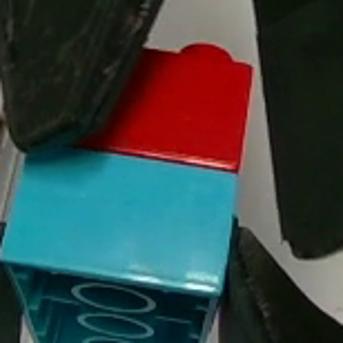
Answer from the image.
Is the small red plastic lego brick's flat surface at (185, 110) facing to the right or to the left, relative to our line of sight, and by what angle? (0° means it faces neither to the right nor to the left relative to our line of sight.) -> to the right by 7 degrees
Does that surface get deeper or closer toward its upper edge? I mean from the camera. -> deeper
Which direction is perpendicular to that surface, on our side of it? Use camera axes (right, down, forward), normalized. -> (0.09, -0.41, -0.91)
